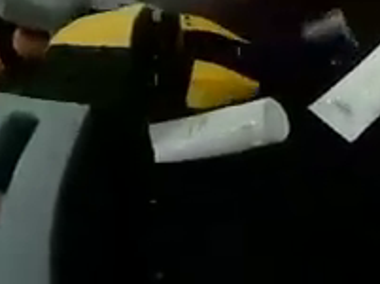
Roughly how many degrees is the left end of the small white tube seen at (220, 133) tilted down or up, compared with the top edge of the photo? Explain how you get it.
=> Ends: left (152, 144); right (287, 117)
Result: 11° down
